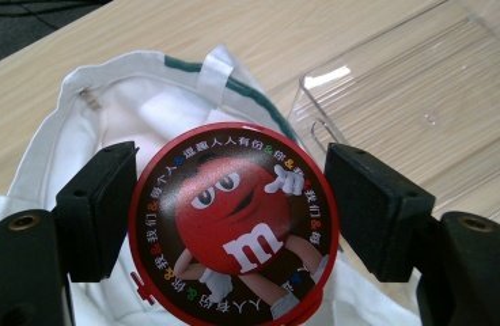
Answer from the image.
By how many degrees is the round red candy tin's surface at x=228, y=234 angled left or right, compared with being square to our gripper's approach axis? left by 2 degrees
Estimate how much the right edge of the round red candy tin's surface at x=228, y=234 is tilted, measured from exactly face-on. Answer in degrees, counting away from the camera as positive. 1
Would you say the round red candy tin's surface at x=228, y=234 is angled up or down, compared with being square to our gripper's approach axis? up
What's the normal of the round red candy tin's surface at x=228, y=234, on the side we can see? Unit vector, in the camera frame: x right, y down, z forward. (0.09, -0.28, -0.96)
